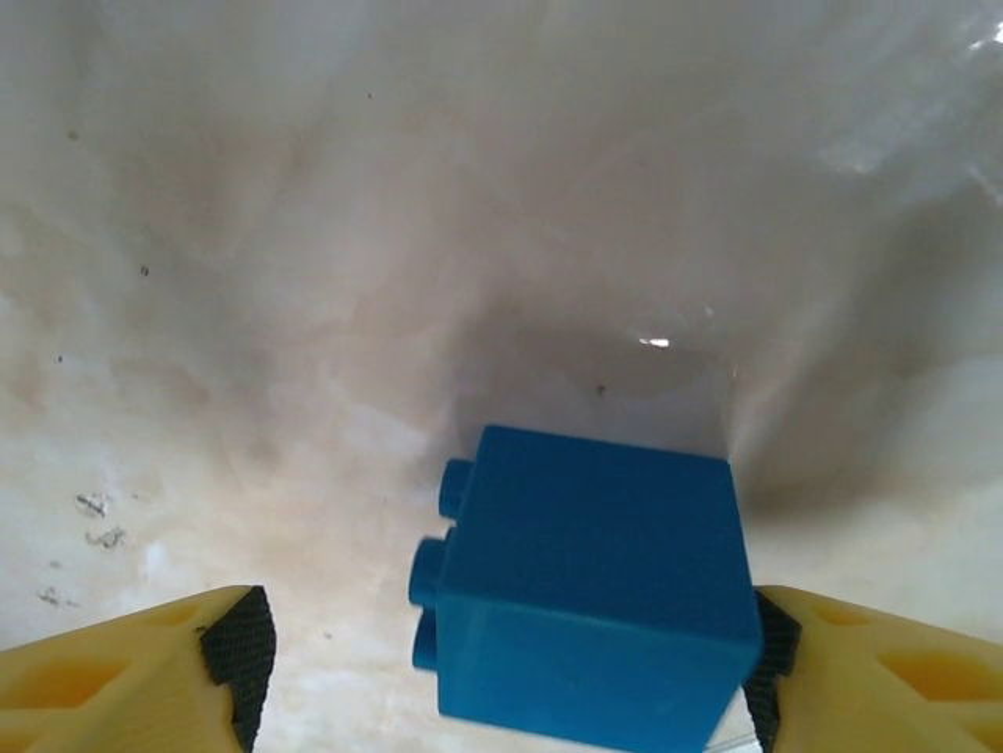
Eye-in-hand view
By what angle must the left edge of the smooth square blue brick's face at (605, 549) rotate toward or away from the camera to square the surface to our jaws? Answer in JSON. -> {"turn": "away", "degrees": 3}
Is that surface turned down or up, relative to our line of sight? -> up
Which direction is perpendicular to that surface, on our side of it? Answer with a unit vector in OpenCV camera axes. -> (0.06, -0.82, -0.58)
